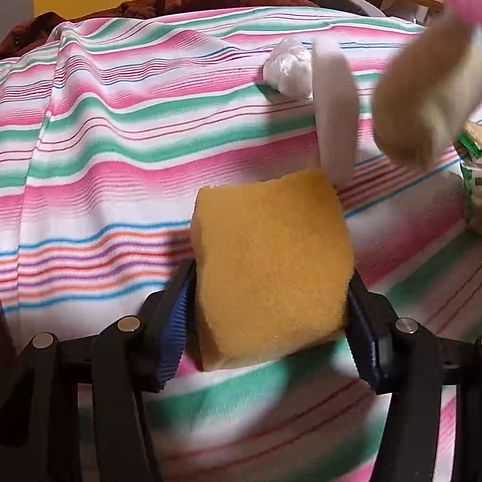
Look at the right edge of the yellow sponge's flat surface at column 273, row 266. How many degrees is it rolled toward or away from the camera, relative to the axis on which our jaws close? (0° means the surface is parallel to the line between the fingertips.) away by 6 degrees
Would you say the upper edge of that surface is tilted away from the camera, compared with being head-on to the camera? yes
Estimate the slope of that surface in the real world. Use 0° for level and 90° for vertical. 8 degrees
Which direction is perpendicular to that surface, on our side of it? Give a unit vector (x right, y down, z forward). (0.04, -0.40, -0.91)
